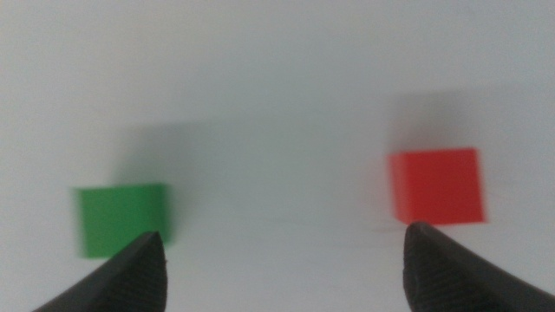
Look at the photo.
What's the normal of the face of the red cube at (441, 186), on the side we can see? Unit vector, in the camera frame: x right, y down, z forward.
(-0.15, -0.08, -0.99)
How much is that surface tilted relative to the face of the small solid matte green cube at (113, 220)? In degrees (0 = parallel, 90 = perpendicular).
8°
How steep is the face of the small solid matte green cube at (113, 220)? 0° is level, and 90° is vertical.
5°
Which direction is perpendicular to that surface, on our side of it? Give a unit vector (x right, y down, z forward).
(-0.02, -0.02, -1.00)
